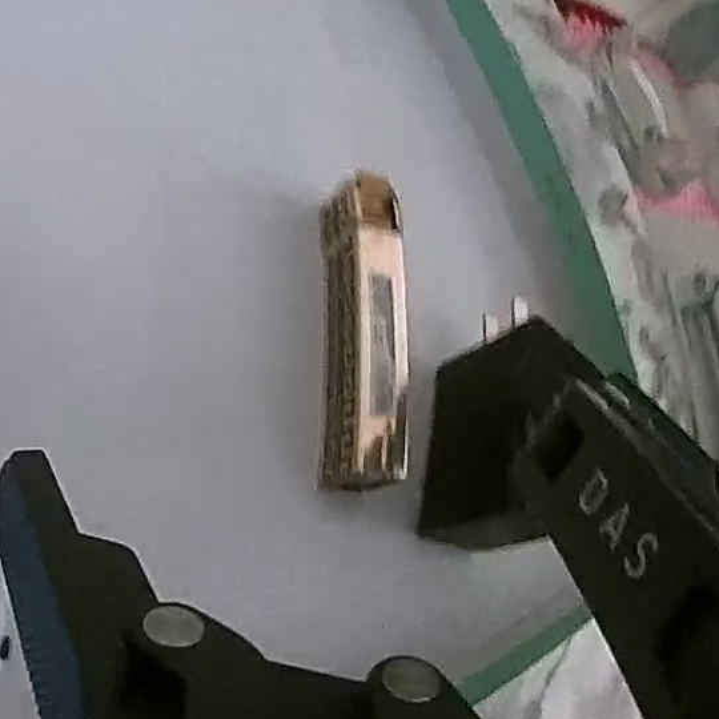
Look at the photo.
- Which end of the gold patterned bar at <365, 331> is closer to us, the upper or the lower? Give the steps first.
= Ends: upper <357, 172>; lower <361, 490>
Axis, lower to upper (right, down, forward): (-0.01, -0.95, 0.32)
Result: Lower
